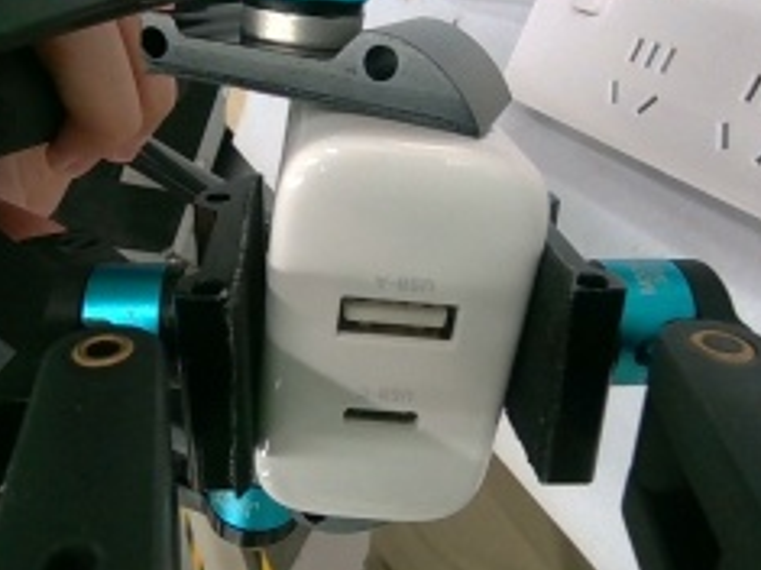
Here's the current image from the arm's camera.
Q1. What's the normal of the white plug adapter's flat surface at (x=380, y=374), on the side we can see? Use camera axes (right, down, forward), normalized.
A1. x=0.10, y=0.39, z=-0.91

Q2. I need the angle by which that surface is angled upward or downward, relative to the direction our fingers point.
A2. 2° downward.

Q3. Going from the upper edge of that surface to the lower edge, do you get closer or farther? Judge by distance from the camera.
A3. Farther.

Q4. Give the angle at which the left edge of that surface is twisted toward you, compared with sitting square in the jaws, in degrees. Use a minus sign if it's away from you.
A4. -1

